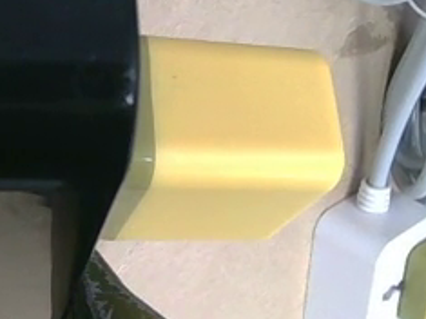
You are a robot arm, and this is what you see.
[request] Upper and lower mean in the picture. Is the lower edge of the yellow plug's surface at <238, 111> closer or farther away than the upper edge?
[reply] Closer.
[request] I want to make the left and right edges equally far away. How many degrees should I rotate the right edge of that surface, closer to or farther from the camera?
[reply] Turn it 23 degrees closer to the camera.
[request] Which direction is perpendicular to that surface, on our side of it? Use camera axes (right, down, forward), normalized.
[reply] x=0.34, y=-0.32, z=-0.89
